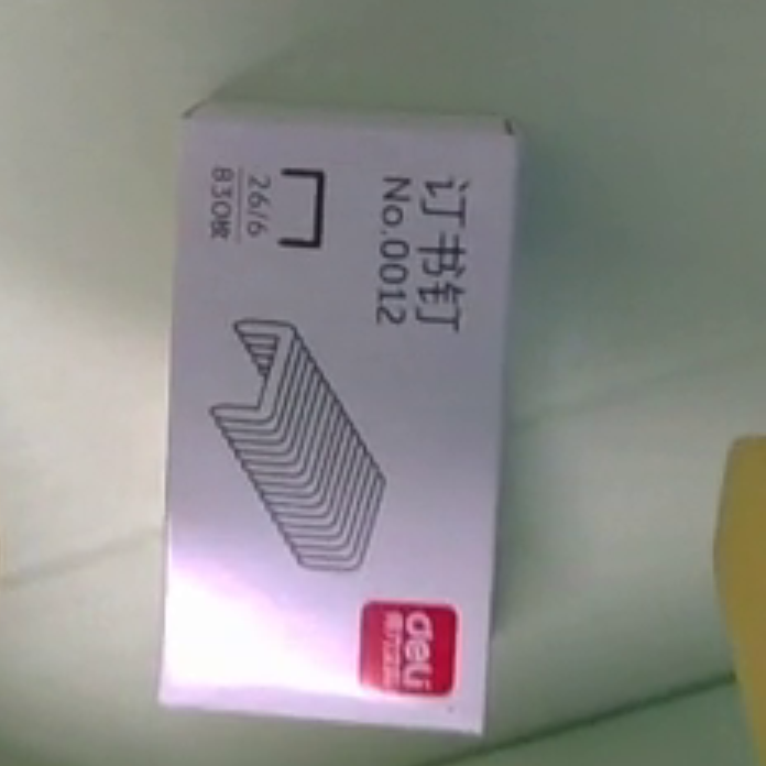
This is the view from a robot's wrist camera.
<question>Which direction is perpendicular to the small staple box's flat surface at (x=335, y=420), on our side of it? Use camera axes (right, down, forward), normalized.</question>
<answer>[-0.06, 0.29, -0.95]</answer>
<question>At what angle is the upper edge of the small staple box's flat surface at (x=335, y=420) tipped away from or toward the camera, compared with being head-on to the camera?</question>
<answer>19 degrees toward.</answer>
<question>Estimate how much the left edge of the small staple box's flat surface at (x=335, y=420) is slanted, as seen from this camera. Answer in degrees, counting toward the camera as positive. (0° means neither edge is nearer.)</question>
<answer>-6</answer>
